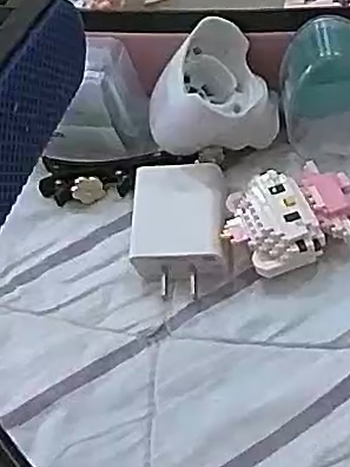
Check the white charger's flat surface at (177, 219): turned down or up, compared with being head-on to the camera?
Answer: up
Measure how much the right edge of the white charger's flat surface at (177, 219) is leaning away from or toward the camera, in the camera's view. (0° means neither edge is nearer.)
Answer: 18 degrees toward the camera
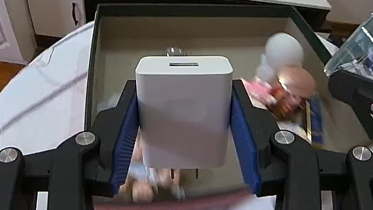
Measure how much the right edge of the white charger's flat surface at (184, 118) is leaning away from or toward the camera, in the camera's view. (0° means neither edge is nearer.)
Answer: 2 degrees toward the camera
